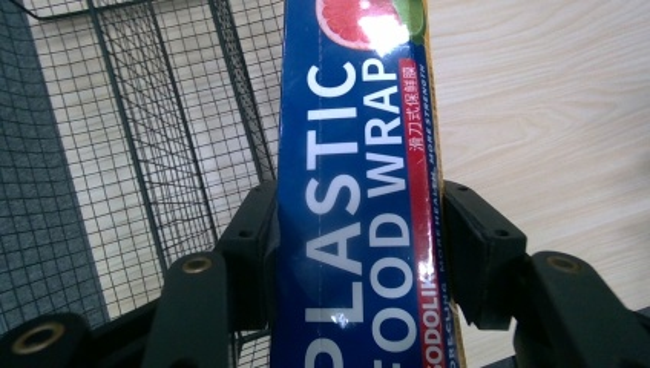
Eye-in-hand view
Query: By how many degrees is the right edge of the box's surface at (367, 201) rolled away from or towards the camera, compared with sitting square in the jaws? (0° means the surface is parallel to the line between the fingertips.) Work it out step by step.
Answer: Normal (right, down, forward): (-0.13, -0.28, -0.95)
Line between the fingertips: (1.00, 0.00, 0.00)
Result: 7° towards
